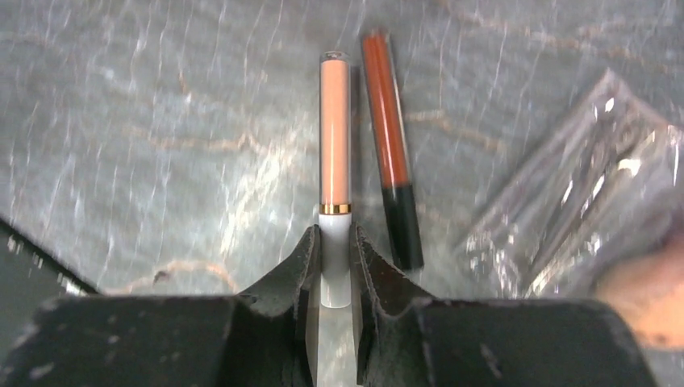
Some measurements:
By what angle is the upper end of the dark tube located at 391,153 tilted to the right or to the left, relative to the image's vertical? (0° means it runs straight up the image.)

8° left.

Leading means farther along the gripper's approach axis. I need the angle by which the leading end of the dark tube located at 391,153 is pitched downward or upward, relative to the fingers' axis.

40° up.

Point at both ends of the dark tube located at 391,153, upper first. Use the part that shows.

374,29 and 408,270

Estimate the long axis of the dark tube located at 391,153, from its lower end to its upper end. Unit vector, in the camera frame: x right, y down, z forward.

(-0.14, -0.99, -0.02)

